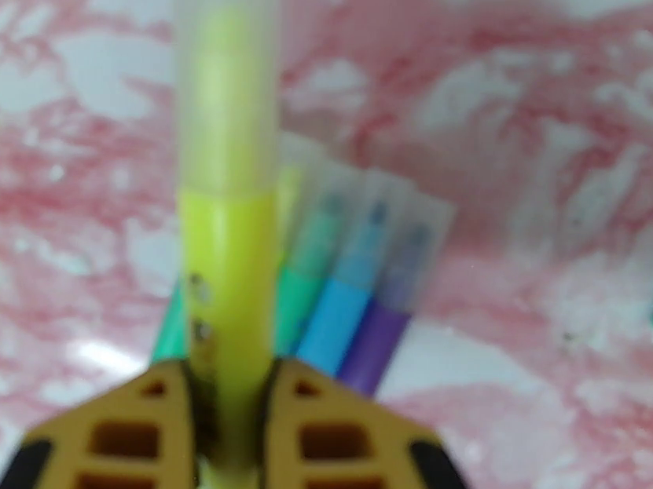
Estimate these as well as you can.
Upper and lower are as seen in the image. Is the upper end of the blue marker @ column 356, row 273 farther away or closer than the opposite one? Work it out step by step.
Ends: upper column 396, row 176; lower column 311, row 368
Axis, lower to upper (right, down, forward): (0.38, -0.92, -0.12)
Result: Closer

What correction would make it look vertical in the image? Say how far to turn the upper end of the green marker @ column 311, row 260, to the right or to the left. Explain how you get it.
Ends: upper column 342, row 164; lower column 278, row 354
Result: Turn it 19° left

